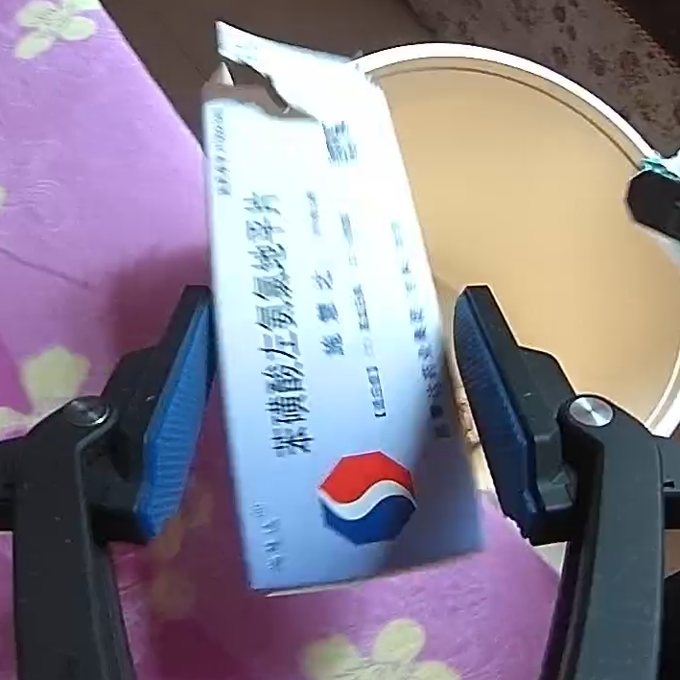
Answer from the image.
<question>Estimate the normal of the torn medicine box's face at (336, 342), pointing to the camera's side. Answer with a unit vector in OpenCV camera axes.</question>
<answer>[0.16, -0.26, -0.95]</answer>
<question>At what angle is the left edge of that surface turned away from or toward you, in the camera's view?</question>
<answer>9 degrees toward me</answer>
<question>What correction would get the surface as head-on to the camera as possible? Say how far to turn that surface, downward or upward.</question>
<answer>turn it 15 degrees downward</answer>
